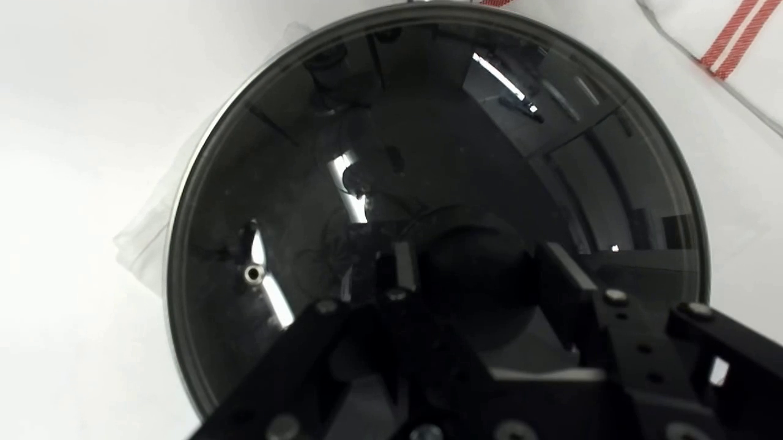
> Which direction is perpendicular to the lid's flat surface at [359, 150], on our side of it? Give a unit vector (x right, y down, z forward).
[0.06, -0.06, -1.00]
